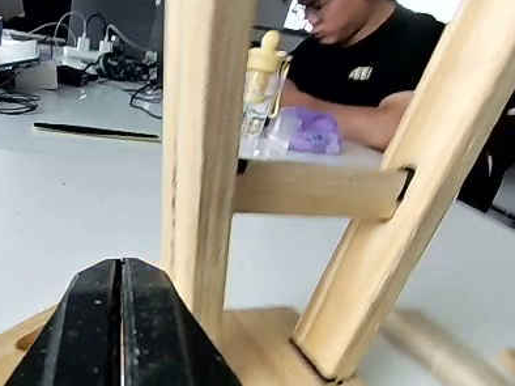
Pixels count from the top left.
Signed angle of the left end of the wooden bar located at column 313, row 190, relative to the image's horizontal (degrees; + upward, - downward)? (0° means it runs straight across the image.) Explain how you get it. Ends: left column 235, row 186; right column 405, row 196
Result: 3
